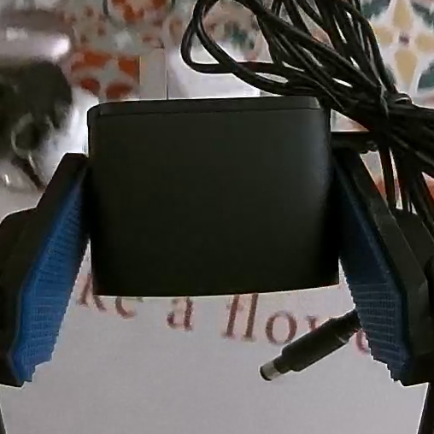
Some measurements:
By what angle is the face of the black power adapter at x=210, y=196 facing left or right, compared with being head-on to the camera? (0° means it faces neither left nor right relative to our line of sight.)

0 degrees.

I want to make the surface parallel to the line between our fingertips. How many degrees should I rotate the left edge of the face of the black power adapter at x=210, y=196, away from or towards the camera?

0 degrees.

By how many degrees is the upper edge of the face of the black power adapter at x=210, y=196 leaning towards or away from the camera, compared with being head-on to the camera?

2 degrees towards.

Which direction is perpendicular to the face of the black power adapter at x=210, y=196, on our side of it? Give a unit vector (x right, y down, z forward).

x=0.02, y=0.08, z=-1.00

